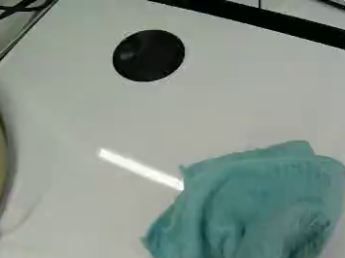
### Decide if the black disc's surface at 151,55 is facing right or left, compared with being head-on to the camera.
Left.

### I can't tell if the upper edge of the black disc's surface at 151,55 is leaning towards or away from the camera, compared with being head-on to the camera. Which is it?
Away from the camera.

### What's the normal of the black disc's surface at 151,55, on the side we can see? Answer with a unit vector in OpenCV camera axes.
x=-0.25, y=-0.64, z=-0.73

